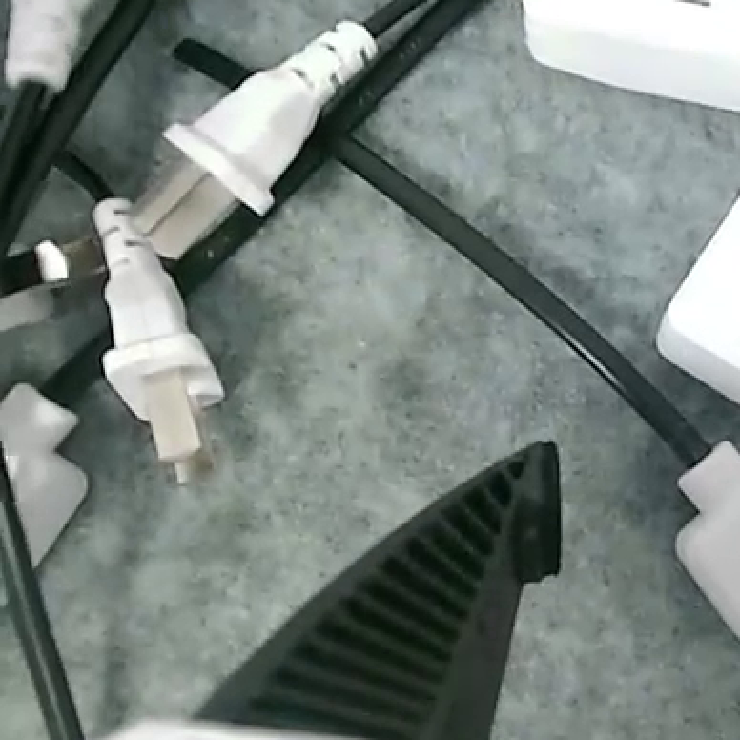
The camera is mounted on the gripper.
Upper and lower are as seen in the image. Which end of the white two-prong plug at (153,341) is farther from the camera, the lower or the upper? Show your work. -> Ends: upper (113,199); lower (191,478)
Axis, lower to upper (right, down, forward): [-0.32, -0.83, 0.46]
Result: the upper end
